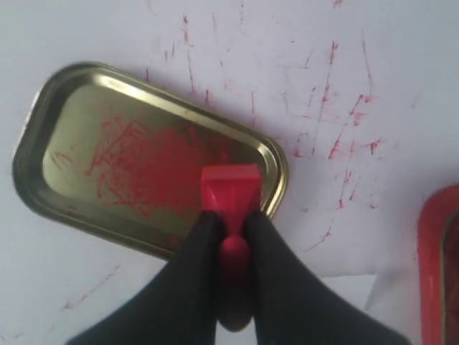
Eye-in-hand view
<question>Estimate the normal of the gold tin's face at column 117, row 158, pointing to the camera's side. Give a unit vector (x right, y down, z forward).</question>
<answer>(0.09, 0.20, -0.97)</answer>
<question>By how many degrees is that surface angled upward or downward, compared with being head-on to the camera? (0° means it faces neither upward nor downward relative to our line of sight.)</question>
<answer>10 deg downward</answer>
